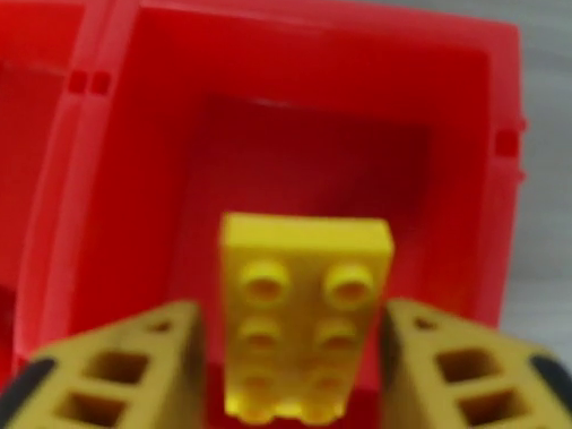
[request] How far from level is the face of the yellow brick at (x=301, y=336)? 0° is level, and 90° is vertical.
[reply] 42°
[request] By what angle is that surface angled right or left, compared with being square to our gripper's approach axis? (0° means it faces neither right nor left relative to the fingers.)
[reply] right by 1°
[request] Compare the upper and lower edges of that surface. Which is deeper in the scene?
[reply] lower
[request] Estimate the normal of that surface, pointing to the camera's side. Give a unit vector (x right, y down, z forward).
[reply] x=0.00, y=0.59, z=-0.81
